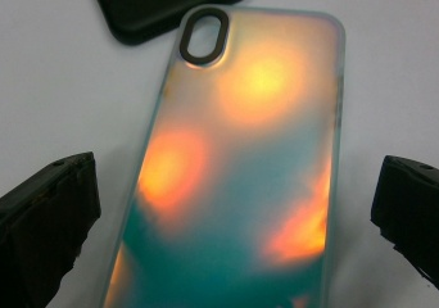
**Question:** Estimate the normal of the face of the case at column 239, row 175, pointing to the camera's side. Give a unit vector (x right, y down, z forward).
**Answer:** (-0.05, -0.31, -0.95)

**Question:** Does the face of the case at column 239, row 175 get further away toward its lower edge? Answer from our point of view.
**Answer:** No

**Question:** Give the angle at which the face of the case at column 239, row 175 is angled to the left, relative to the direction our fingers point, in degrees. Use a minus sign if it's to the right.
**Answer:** 6

